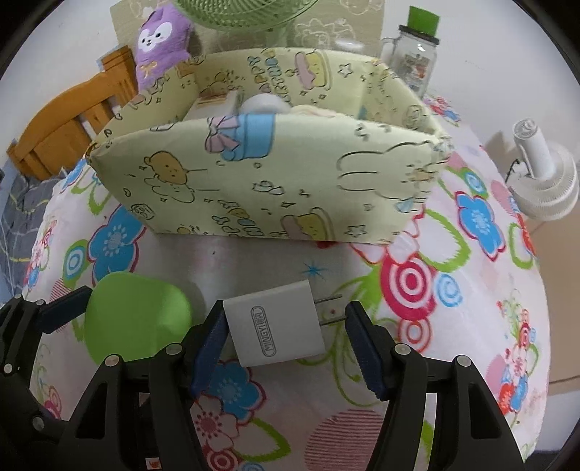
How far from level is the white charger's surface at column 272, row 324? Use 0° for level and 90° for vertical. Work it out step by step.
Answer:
Normal (right, down, forward): (-0.03, -0.28, -0.96)
Up: (-0.01, -0.50, -0.87)
Result: 14°
